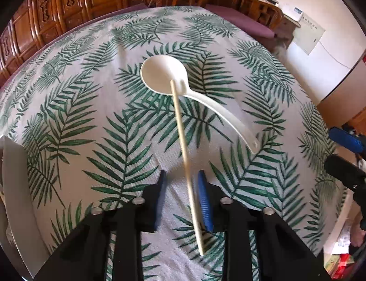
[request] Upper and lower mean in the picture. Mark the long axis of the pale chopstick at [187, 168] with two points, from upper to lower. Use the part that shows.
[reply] [172, 79] and [201, 255]
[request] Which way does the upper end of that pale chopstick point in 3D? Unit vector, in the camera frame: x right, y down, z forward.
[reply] (-0.15, -0.93, 0.32)
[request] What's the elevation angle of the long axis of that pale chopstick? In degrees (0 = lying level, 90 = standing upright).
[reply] 2°.
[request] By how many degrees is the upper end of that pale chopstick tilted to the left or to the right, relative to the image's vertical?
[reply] Left by 9°.
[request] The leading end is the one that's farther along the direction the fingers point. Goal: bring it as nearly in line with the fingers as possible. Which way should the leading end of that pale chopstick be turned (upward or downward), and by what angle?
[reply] Turn it down by 55°.
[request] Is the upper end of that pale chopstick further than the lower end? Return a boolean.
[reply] True
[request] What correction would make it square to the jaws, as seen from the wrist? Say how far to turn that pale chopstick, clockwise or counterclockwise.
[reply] Turn it CW by 11°.
